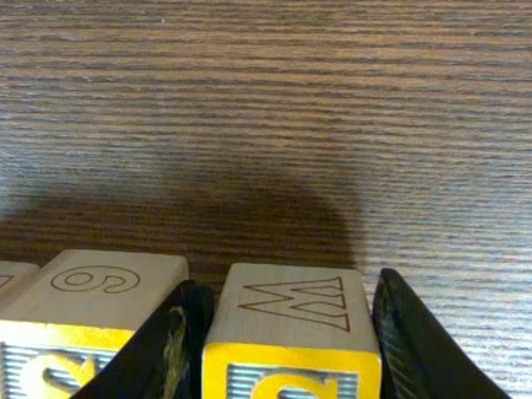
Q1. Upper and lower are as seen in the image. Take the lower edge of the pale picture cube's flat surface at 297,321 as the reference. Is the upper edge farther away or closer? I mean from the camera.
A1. Farther away.

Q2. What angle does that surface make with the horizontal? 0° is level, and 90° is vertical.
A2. 88°.

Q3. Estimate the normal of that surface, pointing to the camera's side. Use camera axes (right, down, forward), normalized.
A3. [0.02, -0.94, -0.33]

